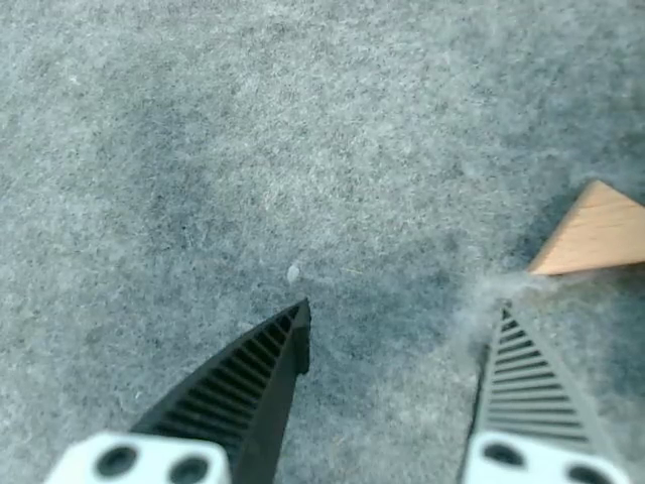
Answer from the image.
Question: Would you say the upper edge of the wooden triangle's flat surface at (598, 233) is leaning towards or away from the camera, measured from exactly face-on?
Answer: Away

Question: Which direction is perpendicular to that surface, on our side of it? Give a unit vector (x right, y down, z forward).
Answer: [-0.23, -0.13, -0.96]

